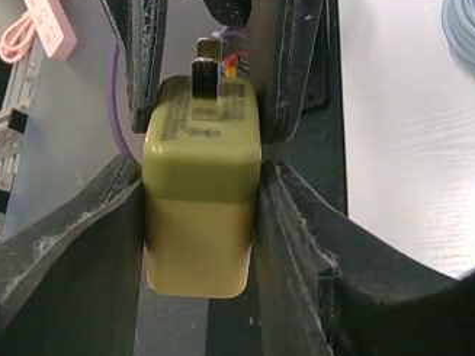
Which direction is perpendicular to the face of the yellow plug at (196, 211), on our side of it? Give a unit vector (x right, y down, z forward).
x=0.00, y=0.54, z=-0.84
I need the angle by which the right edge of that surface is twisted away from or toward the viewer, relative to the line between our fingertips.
toward by 2°
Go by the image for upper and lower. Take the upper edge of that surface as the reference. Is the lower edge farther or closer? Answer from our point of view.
farther
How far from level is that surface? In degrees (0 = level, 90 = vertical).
62°
